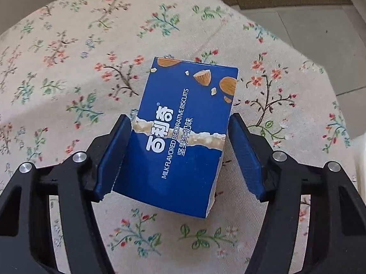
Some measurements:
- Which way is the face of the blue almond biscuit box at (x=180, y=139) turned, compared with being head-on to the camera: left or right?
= Left
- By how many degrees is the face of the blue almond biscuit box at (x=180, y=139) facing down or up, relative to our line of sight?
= Up by 7°
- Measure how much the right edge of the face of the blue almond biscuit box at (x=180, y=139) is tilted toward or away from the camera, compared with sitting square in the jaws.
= Toward by 9°
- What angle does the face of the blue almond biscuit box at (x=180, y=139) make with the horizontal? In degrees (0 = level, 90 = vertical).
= 2°
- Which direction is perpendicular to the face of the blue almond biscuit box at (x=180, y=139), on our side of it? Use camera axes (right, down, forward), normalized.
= [-0.14, -0.13, -0.98]
